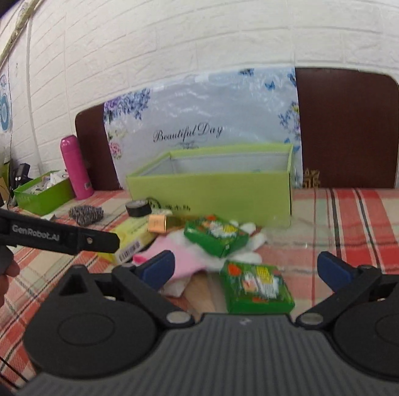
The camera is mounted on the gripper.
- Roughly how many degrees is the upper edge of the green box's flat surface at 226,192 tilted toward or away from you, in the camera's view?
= 28 degrees toward me
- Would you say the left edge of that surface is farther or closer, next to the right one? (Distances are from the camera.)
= farther
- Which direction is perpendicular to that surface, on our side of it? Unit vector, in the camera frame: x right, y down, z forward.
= [-0.39, 0.47, -0.79]
